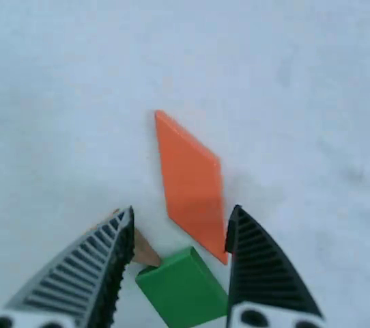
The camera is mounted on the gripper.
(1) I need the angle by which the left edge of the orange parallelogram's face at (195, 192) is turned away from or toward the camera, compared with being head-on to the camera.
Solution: 12 degrees away from the camera
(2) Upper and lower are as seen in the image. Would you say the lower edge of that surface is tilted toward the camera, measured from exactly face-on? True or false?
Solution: False
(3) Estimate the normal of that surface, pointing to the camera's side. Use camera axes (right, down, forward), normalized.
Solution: [-0.22, 0.25, -0.94]
